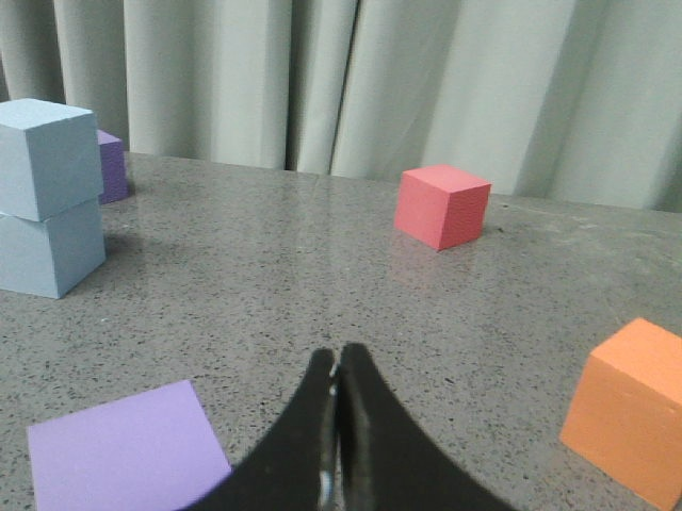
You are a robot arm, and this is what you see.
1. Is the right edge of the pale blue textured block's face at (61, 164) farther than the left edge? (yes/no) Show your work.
Normal (right, down, forward): [0.96, 0.22, -0.19]
Result: Yes
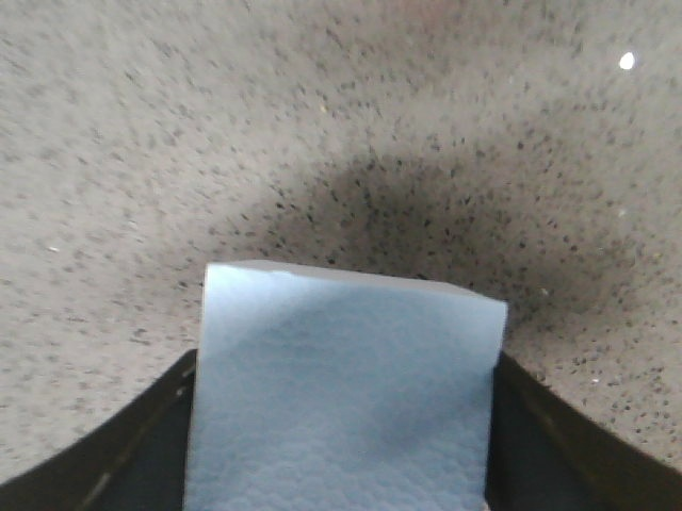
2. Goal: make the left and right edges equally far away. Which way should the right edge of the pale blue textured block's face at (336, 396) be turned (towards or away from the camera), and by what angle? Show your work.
Normal (right, down, forward): [0.05, -0.01, -1.00]
Result: Turn it 2° towards the camera
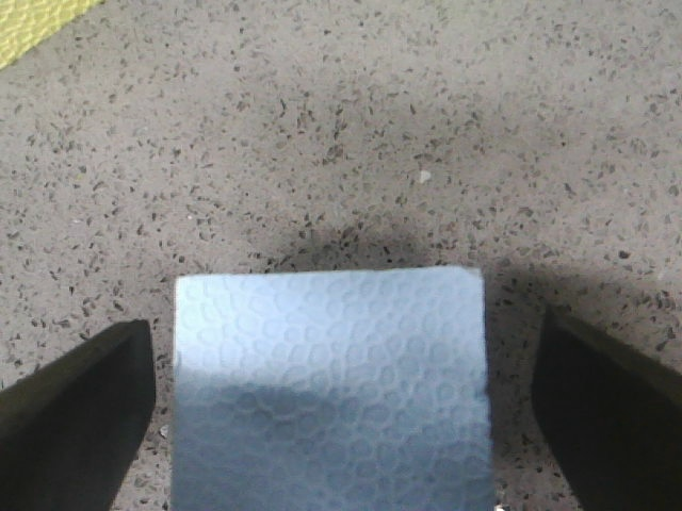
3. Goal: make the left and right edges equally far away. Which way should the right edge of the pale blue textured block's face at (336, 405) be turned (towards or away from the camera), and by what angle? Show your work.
Normal (right, down, forward): [-0.05, -0.14, -0.99]
Result: Turn it 4° away from the camera
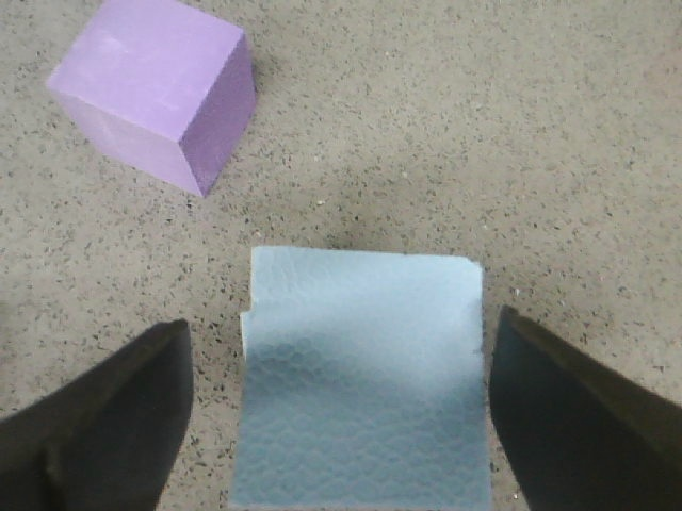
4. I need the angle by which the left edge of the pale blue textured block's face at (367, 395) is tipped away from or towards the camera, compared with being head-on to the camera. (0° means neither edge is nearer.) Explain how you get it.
Normal (right, down, forward): [0.02, -0.34, -0.94]
Result: 4° towards the camera
